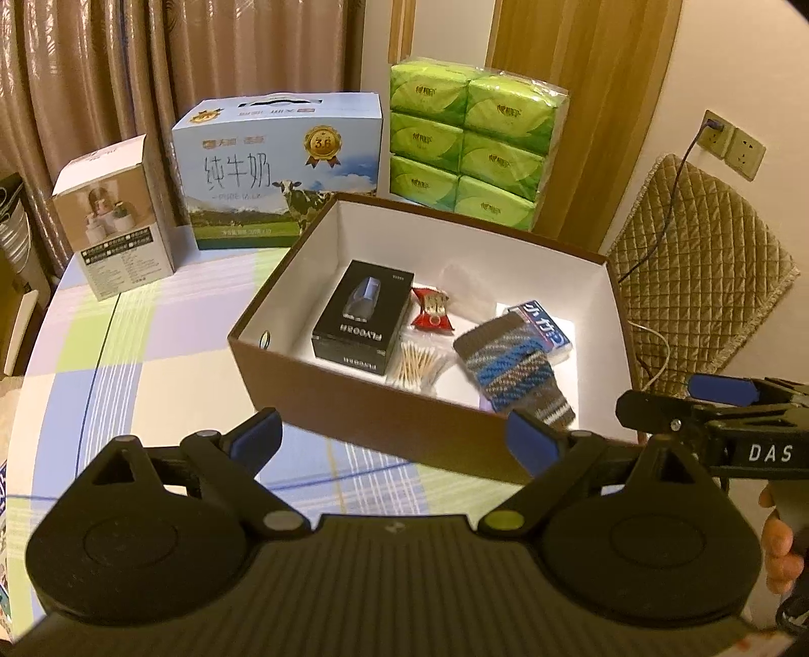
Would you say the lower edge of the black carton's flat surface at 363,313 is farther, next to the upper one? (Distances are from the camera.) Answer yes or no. No
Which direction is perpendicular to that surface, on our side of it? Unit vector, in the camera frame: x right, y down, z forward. [0.12, -0.65, -0.75]
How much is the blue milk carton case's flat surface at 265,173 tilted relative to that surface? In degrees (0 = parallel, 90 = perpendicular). 89 degrees
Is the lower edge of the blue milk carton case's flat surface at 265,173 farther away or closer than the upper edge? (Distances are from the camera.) Farther away
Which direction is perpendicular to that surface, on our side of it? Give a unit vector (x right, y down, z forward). [0.10, 0.75, -0.66]
